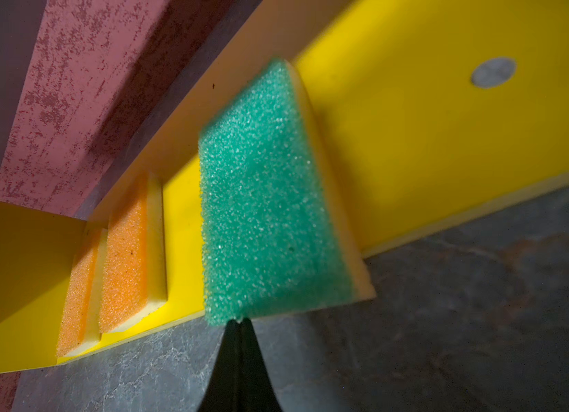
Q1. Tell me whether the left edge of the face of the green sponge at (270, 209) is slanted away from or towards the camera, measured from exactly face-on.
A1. Away.

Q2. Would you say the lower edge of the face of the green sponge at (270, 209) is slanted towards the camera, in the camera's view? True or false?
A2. True.

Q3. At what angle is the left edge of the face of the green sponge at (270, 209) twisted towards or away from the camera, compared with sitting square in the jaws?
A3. 43 deg away.

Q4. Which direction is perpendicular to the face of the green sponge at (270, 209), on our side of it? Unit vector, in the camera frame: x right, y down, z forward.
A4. x=-0.52, y=-0.24, z=-0.82

